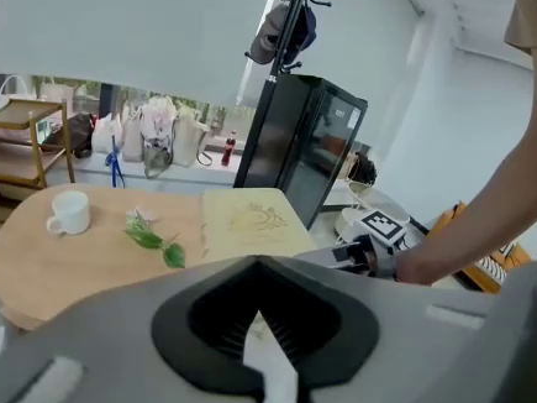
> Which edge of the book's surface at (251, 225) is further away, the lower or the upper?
upper
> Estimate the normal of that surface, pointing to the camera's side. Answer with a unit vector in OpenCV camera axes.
(0.14, -0.75, -0.65)
